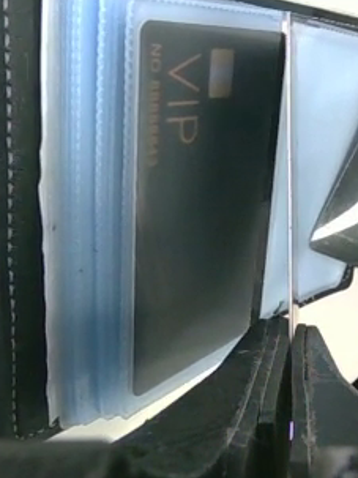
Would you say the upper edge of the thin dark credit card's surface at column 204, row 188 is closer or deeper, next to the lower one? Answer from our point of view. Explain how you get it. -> Normal (right, down, forward): (0.69, 0.29, -0.66)
Result: closer
